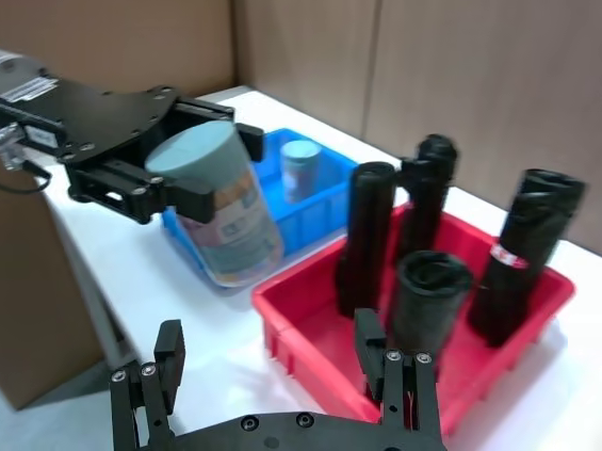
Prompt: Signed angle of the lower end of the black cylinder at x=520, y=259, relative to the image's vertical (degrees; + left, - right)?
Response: 24

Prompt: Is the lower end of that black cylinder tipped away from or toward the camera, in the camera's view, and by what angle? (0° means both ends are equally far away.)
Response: 30 degrees away

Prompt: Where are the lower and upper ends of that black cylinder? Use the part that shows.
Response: x=484, y=342 and x=557, y=173

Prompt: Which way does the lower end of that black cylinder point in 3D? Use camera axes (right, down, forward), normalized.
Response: x=-0.11, y=0.84, z=0.52

